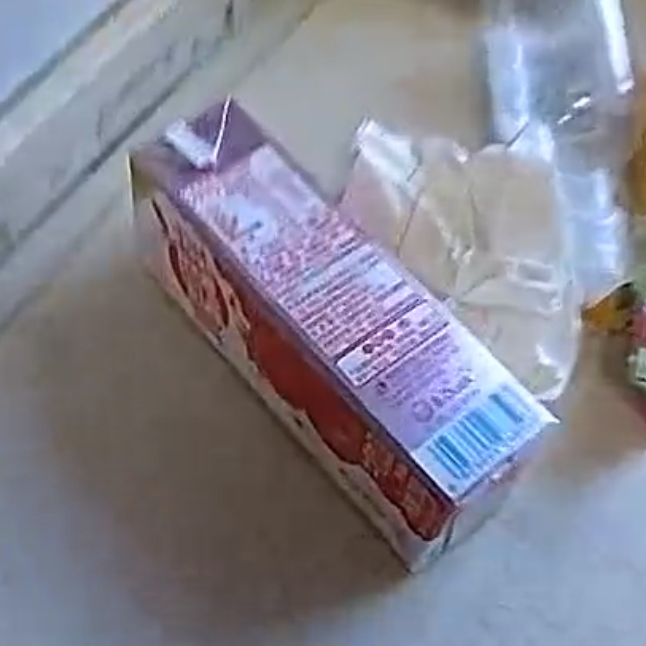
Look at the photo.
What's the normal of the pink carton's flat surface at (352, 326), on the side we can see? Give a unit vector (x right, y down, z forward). [0.08, -0.52, -0.85]
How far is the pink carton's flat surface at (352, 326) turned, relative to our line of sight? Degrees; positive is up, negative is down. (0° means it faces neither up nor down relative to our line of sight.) 32
